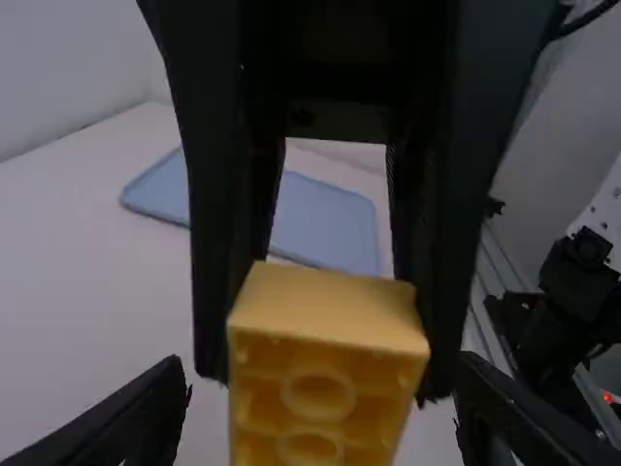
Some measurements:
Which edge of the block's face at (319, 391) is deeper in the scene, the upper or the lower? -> Lower.
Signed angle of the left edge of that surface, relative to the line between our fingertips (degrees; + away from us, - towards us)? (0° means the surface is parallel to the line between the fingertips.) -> 3
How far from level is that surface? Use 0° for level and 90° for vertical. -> 85 deg.
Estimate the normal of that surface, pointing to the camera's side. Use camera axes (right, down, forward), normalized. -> x=-0.07, y=0.42, z=-0.91
